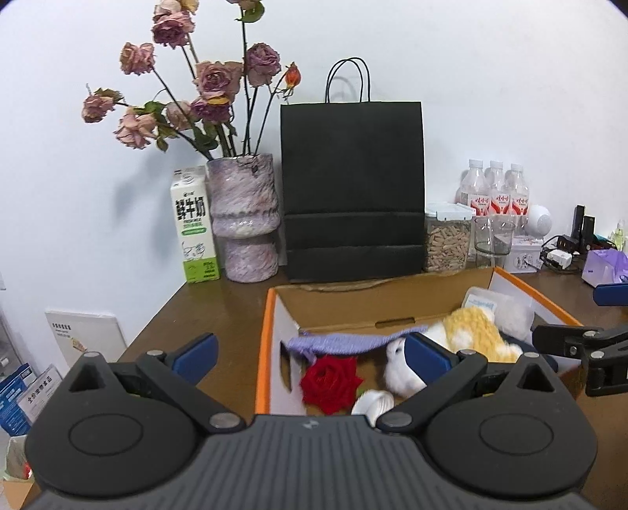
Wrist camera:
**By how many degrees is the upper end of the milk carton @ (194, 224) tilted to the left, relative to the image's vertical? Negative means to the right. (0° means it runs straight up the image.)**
8

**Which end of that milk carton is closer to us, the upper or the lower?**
Upper.

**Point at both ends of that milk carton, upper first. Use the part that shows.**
(187, 167) and (204, 281)

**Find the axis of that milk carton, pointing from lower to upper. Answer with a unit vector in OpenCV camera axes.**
x=-0.06, y=-0.95, z=-0.29

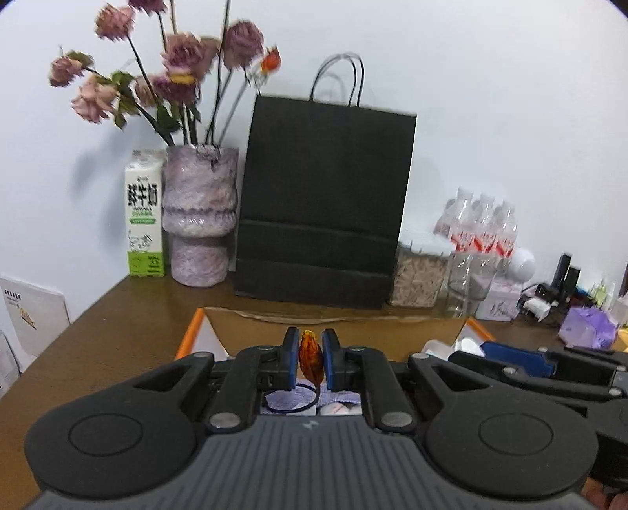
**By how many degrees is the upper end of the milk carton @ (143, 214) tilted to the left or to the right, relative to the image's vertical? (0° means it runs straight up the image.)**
2° left.

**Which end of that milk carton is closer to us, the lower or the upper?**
Upper.

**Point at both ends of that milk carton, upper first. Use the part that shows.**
(144, 149) and (148, 278)

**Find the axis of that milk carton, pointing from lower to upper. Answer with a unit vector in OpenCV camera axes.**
x=0.09, y=-0.95, z=-0.29

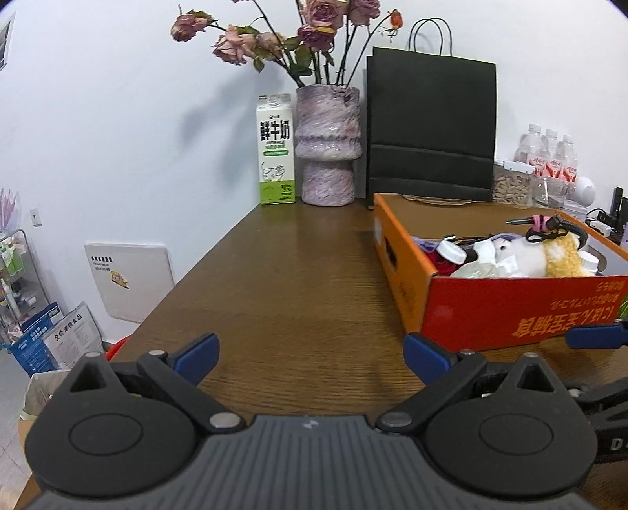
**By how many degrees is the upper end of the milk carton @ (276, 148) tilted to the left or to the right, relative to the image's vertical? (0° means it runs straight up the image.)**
0°.

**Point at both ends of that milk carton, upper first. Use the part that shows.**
(276, 94) and (277, 203)

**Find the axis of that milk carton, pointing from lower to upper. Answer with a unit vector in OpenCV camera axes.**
x=0.02, y=-0.92, z=-0.39

